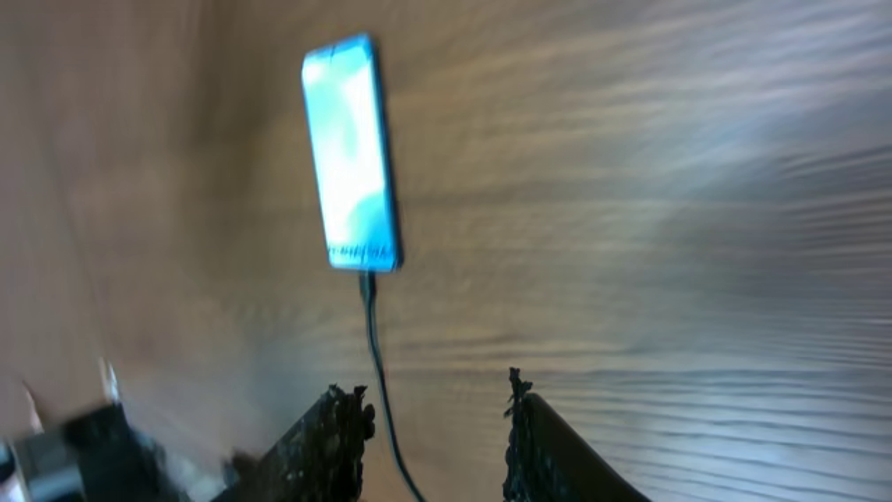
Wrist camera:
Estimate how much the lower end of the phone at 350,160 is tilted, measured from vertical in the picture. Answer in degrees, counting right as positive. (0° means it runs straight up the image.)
8
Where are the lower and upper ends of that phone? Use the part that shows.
366,273 and 334,35
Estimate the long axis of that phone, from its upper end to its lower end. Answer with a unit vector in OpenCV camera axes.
x=0.10, y=0.98, z=0.19
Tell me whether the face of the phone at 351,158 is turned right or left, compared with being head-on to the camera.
Left
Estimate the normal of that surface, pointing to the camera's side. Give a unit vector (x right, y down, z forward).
x=-0.60, y=0.21, z=-0.77
